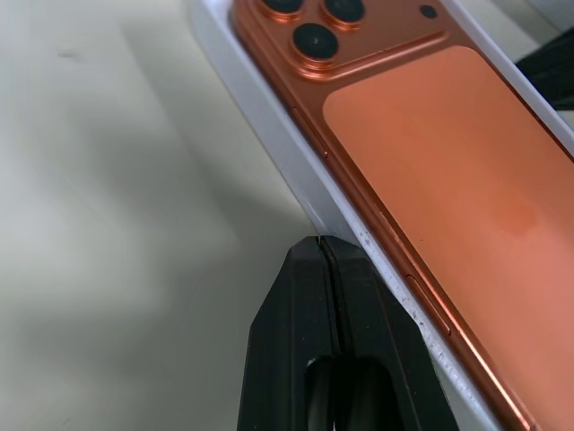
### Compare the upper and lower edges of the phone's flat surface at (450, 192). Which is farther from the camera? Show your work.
Normal (right, down, forward): [0.22, -0.33, -0.92]
Result: The upper edge

